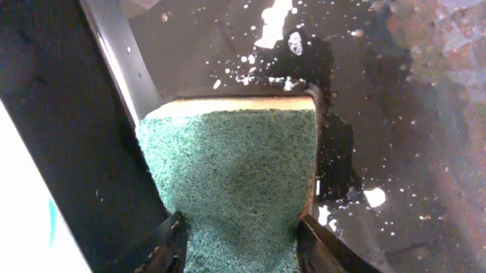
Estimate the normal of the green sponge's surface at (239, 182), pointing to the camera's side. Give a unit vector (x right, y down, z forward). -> x=-0.08, y=0.32, z=-0.94
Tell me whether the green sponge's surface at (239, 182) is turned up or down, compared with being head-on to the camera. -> Down.
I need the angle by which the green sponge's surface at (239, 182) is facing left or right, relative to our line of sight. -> 6 degrees left.
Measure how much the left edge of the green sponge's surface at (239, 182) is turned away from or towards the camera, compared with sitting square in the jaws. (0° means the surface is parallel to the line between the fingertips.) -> 5 degrees away from the camera.
